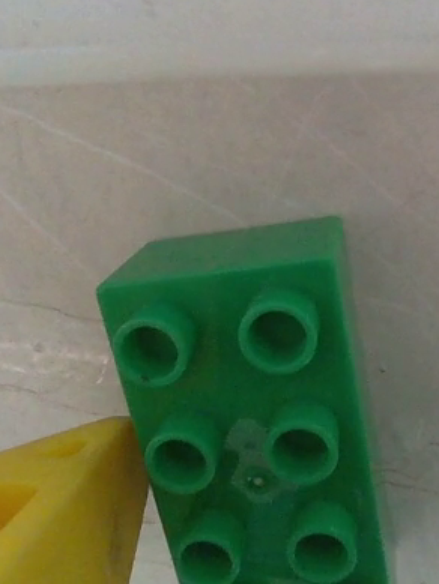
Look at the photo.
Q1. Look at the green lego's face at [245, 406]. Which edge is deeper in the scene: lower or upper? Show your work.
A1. Normal (right, down, forward): [-0.20, 0.39, -0.90]
Result: the lower edge

